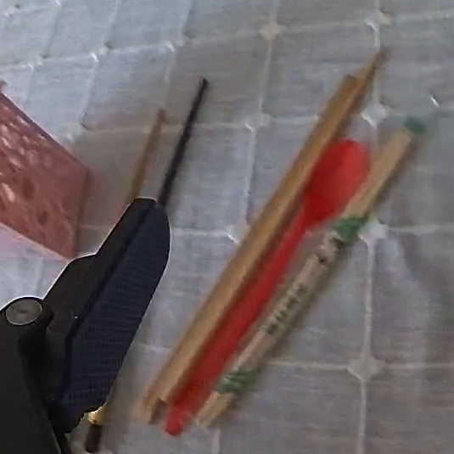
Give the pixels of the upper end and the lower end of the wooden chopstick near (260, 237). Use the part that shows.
(376, 49) and (142, 420)
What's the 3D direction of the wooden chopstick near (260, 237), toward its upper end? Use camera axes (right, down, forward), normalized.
[0.54, -0.84, 0.08]
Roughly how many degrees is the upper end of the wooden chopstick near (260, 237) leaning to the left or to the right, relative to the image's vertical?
32° to the right.
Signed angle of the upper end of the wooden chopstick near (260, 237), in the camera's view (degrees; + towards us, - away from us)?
-6
